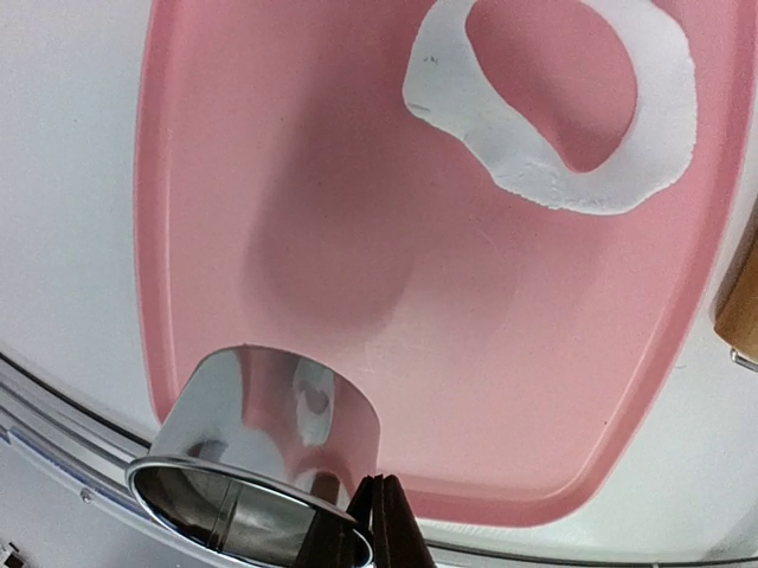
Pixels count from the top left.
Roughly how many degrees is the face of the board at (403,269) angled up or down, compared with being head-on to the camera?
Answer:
19° down
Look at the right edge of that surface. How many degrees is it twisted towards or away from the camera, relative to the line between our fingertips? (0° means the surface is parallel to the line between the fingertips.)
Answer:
7° towards the camera
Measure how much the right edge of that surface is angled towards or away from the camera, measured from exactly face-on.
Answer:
3° towards the camera
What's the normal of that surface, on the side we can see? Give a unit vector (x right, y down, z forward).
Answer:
x=-0.10, y=0.35, z=-0.93
